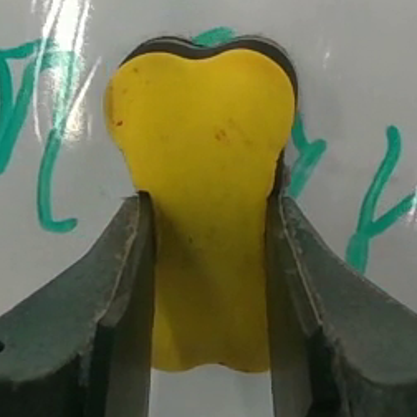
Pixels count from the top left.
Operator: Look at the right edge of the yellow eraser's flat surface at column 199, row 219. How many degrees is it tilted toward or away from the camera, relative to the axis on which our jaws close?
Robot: 2 deg toward
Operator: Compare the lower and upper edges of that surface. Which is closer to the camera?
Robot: upper
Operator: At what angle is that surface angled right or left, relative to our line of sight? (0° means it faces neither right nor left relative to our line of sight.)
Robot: 4 deg left
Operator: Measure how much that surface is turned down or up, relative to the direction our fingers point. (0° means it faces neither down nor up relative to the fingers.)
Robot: 34 deg up
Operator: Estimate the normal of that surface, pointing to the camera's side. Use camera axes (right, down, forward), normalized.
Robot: (-0.05, 0.39, -0.92)
